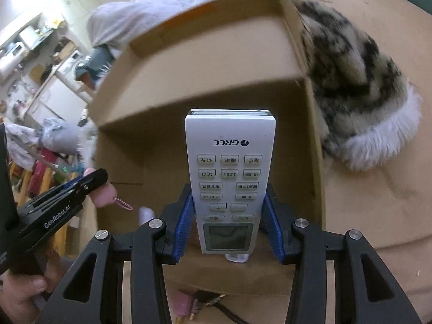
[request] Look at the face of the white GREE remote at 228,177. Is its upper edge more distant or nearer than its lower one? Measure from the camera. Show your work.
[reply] Normal (right, down, forward): (-0.07, 0.50, -0.86)
Result: nearer
